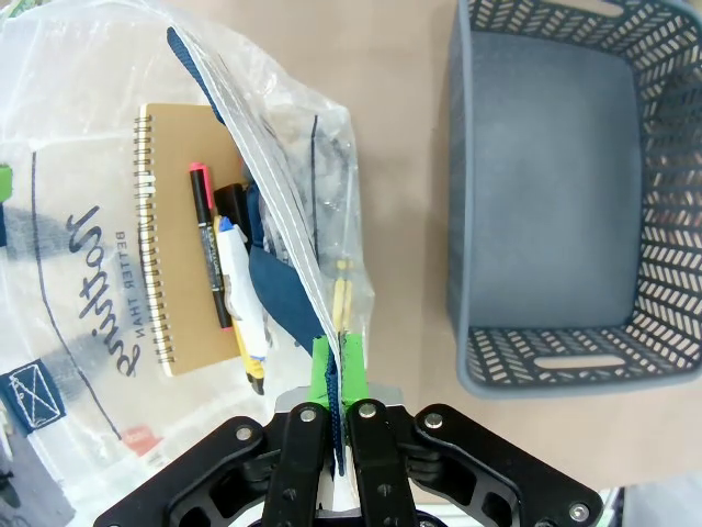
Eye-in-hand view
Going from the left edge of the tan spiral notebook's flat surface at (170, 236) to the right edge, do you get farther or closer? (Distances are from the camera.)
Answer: farther
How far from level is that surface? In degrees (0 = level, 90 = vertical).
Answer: 45 deg
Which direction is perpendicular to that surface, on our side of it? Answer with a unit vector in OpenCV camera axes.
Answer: [0.64, 0.04, -0.77]
